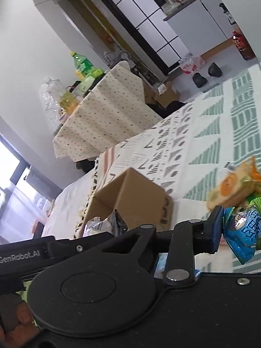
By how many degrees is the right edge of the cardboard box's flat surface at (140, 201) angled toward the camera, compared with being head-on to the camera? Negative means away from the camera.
-33
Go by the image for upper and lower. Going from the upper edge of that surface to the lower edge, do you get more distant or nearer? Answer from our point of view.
nearer
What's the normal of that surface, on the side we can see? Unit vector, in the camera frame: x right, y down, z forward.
x=0.49, y=-0.43, z=-0.75
